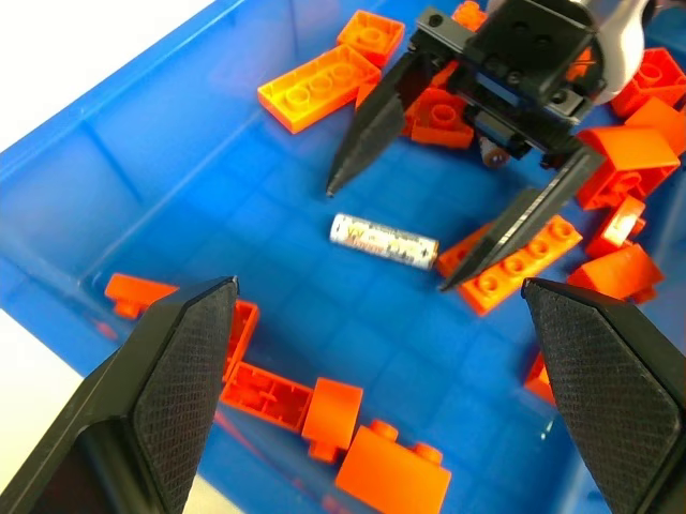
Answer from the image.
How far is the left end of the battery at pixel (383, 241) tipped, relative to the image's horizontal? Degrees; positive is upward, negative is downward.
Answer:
17
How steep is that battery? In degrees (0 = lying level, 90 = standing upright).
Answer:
3°.
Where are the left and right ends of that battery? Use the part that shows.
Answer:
(331, 226) and (436, 257)
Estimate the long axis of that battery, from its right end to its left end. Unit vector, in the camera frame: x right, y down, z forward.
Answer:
[-0.93, -0.30, 0.20]
